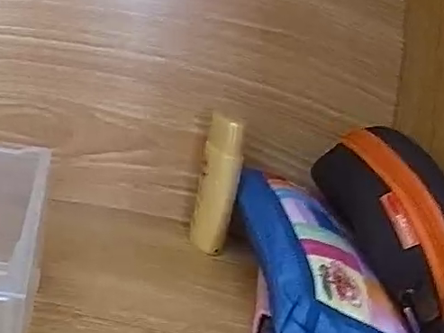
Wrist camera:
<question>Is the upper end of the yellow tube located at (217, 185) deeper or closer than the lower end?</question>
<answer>closer</answer>
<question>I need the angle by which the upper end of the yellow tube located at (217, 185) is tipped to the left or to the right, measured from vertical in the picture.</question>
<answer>right by 9°</answer>
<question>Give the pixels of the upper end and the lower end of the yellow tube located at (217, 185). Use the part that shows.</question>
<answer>(227, 116) and (204, 254)</answer>
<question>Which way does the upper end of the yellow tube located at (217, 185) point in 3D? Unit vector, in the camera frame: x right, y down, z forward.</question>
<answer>[0.21, -0.94, -0.26]</answer>
